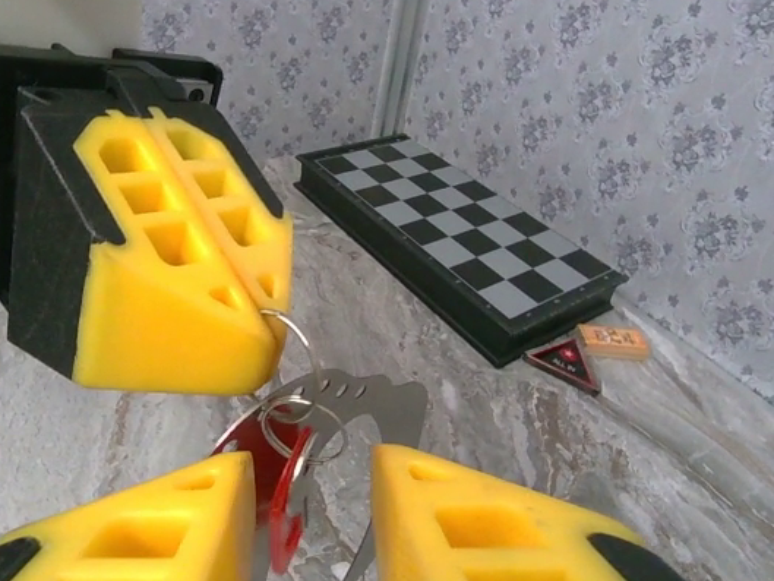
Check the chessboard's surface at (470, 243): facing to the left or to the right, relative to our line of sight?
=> right
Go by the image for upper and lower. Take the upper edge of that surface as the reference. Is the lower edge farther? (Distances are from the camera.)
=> no
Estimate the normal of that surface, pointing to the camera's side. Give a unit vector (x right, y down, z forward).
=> x=0.17, y=-0.76, z=-0.63
